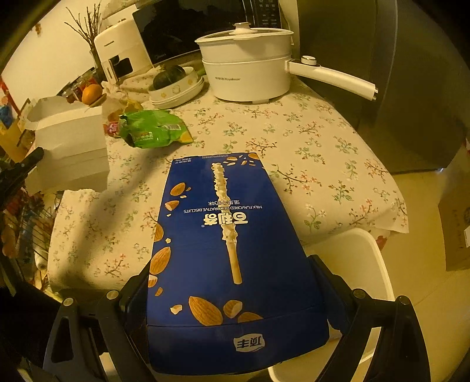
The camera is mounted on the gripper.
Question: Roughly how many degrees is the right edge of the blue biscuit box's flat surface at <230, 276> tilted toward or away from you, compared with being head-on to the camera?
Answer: 1° away from me

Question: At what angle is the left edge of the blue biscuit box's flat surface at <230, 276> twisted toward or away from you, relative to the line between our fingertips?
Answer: 2° toward me

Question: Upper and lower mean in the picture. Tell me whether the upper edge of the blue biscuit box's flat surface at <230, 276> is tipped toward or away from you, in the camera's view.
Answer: Away from me

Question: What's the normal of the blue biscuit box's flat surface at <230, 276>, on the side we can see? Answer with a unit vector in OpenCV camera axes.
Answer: (0.03, -0.78, -0.62)

